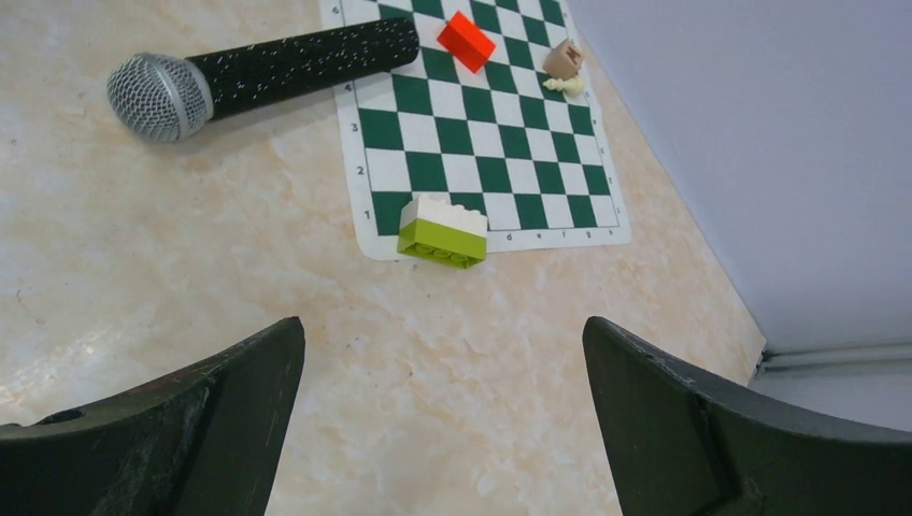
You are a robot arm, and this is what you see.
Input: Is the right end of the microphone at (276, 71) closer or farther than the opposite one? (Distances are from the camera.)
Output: farther
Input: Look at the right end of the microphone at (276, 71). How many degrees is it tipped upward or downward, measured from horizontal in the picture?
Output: up by 14 deg
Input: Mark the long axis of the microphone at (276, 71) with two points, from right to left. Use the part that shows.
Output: (418, 36) and (115, 112)
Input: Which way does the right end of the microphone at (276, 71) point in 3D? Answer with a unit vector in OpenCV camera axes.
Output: (0.61, -0.47, 0.64)
